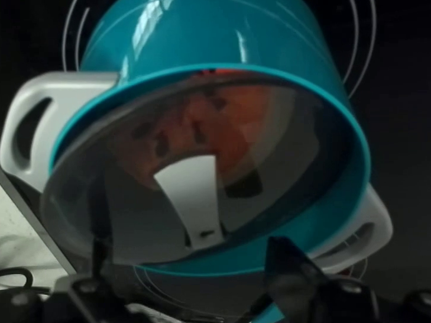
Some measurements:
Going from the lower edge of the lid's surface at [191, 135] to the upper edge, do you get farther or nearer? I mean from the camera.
nearer
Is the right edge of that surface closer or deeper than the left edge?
deeper
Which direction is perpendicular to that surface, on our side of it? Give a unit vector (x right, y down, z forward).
(0.22, 0.72, -0.66)
